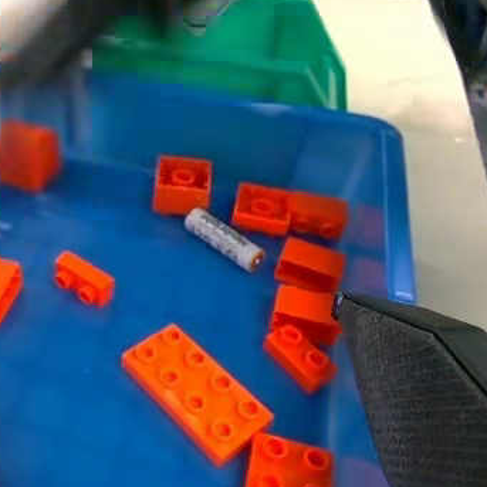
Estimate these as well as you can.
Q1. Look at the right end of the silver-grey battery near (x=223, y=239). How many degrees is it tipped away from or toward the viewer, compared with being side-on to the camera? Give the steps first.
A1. Ends: right (x=259, y=264); left (x=188, y=214)
Axis, left to right (right, down, forward): (0.75, 0.54, -0.38)
Result: Toward by 24 degrees.

